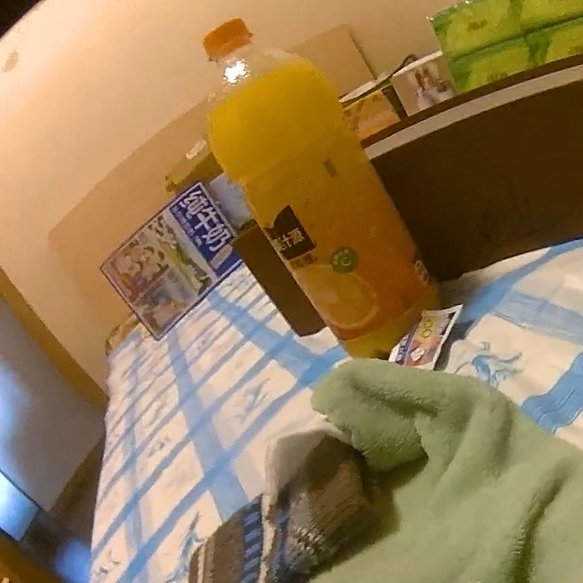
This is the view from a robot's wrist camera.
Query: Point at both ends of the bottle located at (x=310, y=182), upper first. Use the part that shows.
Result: (x=227, y=21) and (x=402, y=346)
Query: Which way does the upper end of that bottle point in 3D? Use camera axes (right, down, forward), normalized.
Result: x=-0.54, y=-0.83, z=-0.15
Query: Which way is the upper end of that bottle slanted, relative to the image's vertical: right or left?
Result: Left.
